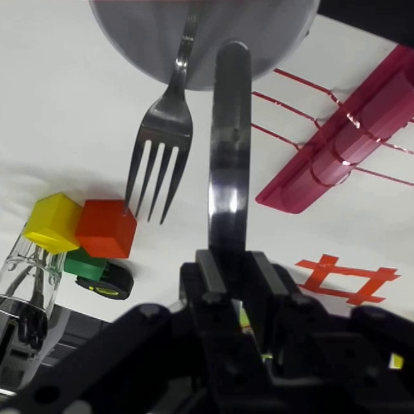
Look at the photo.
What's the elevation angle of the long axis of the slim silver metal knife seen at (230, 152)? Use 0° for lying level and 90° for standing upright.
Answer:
54°
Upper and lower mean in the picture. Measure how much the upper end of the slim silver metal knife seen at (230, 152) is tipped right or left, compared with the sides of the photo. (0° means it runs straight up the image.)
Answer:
right by 2°
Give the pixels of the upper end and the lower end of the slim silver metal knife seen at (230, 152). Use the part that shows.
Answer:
(234, 41) and (226, 255)
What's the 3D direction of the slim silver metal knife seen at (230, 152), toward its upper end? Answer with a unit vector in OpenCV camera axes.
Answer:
(0.03, -1.00, -0.02)
